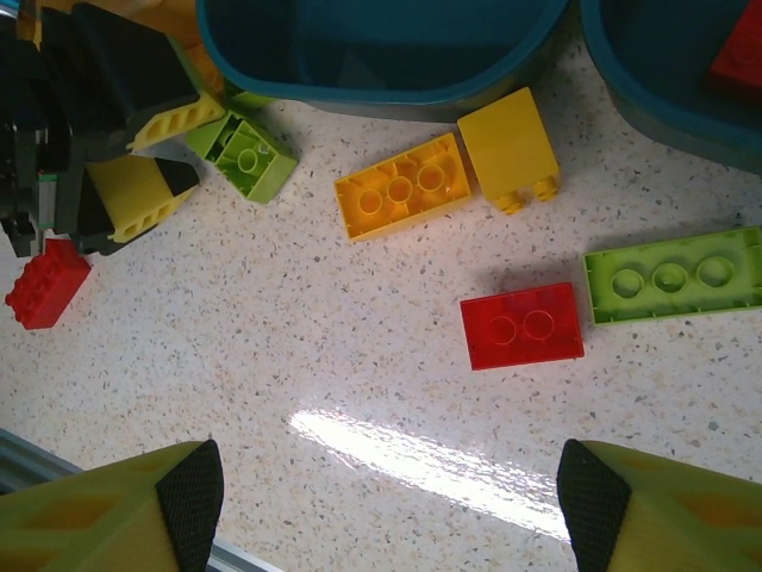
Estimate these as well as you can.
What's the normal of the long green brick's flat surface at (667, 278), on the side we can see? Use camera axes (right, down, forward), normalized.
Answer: [-0.41, -0.03, -0.91]
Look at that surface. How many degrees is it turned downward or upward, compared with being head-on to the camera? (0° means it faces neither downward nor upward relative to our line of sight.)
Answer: up by 3 deg
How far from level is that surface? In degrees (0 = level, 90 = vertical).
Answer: 4 deg
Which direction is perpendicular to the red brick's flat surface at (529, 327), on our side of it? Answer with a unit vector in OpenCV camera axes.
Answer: [-0.42, 0.01, -0.91]
